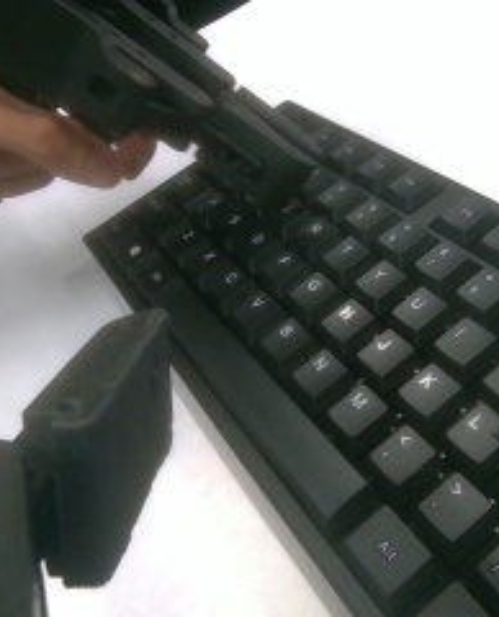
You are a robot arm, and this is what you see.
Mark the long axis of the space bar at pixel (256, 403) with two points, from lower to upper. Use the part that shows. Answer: (351, 518) and (166, 293)
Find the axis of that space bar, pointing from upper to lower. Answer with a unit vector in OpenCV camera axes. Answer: (0.50, 0.51, -0.70)
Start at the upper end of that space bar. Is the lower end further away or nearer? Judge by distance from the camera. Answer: nearer
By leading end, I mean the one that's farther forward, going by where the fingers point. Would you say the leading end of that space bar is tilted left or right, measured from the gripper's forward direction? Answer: left
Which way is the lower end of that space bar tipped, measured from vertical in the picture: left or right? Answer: right
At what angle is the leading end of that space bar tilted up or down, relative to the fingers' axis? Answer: up by 20 degrees
